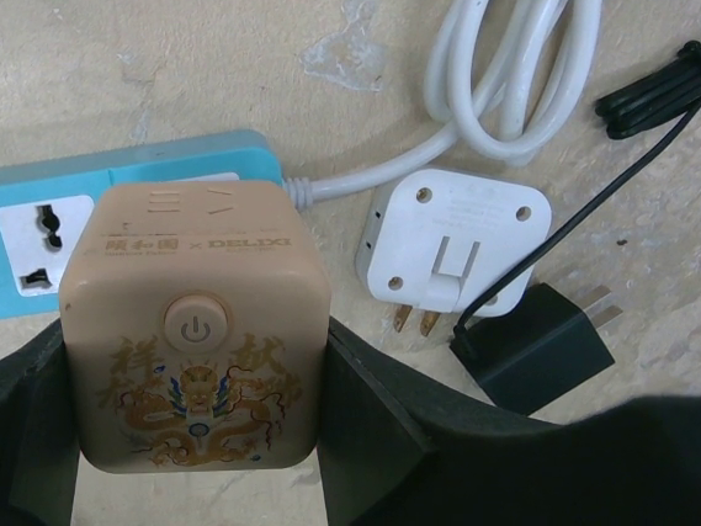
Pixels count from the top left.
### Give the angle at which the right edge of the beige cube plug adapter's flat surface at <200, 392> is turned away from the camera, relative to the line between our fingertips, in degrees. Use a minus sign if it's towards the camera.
1

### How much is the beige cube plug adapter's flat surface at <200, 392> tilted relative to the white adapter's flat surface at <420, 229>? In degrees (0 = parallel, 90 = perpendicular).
3 degrees.

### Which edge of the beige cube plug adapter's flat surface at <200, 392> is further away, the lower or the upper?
The lower edge.

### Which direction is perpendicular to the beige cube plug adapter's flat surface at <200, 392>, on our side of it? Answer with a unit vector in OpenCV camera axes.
(0.27, 0.34, -0.90)

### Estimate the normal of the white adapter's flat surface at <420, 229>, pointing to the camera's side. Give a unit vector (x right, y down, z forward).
(0.25, 0.39, -0.88)

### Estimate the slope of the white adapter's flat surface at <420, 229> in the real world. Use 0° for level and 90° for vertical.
1 degree.

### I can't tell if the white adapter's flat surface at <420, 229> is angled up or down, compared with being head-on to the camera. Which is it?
Down.

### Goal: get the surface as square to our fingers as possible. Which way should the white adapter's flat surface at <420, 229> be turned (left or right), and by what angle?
0 degrees.

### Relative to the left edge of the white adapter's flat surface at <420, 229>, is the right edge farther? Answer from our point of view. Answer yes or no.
Yes.

